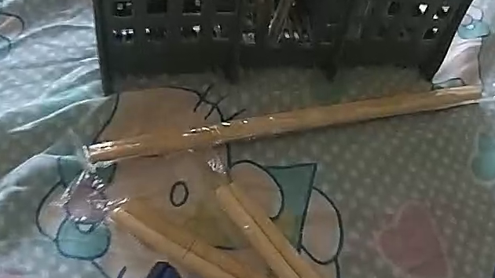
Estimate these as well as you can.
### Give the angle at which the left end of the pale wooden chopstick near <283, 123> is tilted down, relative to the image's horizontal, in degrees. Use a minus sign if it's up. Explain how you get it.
Ends: left <87, 157>; right <481, 93>
Result: 9

